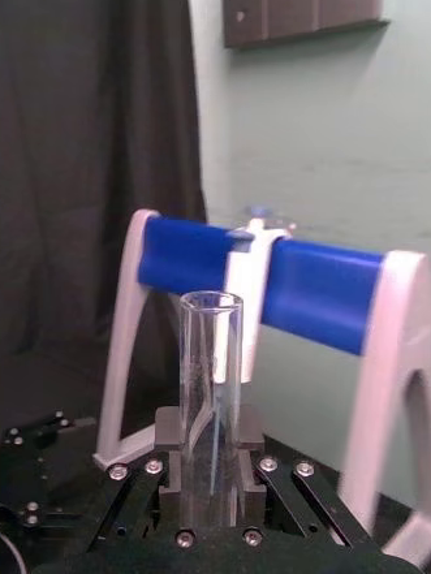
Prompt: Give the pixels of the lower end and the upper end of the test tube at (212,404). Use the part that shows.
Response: (209,528) and (214,292)

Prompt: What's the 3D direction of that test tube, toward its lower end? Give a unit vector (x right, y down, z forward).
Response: [-0.02, 0.98, 0.19]

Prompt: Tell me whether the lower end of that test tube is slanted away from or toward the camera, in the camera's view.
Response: away

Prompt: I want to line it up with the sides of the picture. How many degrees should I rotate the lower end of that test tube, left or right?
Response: turn it right by 1°

